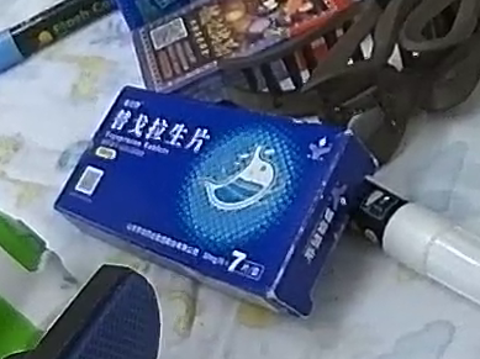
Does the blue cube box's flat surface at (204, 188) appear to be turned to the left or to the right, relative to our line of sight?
Left.
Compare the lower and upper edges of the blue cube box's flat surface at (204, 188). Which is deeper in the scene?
Upper.
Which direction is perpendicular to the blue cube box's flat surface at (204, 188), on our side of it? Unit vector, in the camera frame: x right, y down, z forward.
x=-0.51, y=-0.49, z=-0.70
